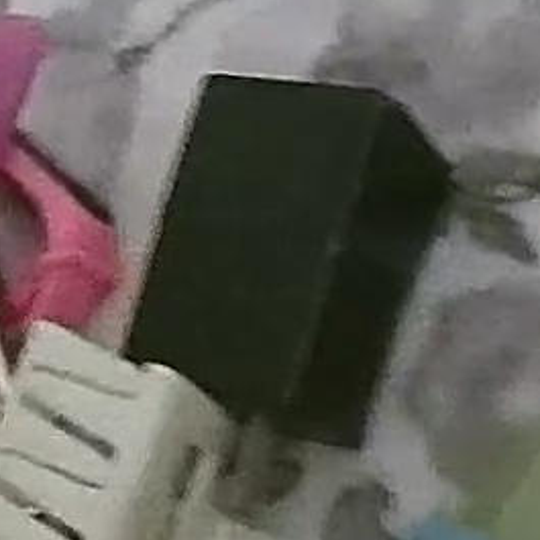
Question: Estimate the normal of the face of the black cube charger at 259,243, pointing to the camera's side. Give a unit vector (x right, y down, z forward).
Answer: x=-0.49, y=-0.32, z=-0.81

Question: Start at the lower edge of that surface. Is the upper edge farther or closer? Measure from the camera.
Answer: Farther

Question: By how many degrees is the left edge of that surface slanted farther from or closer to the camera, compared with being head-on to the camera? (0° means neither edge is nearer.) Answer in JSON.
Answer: {"direction": "farther", "degrees": 32}

